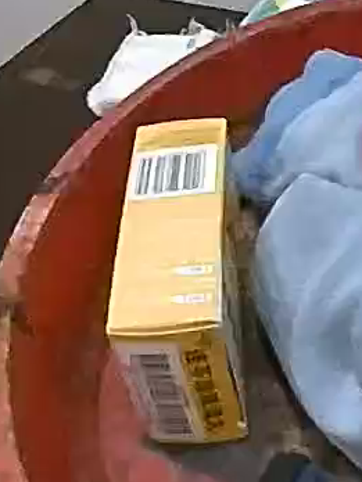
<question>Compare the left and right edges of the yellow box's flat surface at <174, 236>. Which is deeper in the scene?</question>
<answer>Left</answer>
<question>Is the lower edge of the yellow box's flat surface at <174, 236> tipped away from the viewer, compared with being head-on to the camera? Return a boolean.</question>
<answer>False</answer>
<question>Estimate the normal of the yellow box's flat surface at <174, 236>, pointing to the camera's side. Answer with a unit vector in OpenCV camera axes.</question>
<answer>(-0.20, -0.71, -0.68)</answer>
